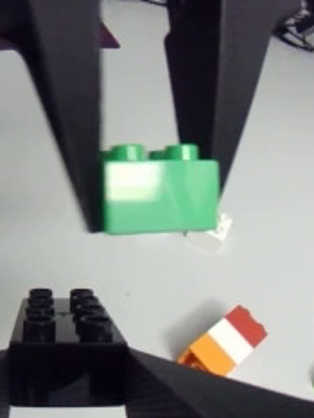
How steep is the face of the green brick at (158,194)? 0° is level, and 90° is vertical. 48°
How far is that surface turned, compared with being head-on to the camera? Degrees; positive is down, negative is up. 2
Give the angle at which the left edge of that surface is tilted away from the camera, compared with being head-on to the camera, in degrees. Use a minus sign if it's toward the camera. -19
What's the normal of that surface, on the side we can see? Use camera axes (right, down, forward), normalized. x=0.32, y=0.07, z=-0.94
